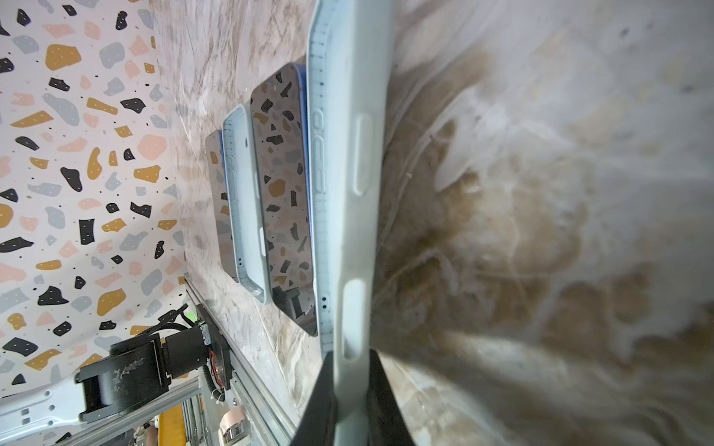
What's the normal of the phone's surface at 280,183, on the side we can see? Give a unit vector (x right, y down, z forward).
(-0.67, 0.17, -0.72)

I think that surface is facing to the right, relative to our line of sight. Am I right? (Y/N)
N

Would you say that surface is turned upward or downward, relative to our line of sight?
downward

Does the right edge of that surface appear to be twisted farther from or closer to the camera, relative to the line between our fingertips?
closer to the camera

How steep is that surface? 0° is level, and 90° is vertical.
6 degrees

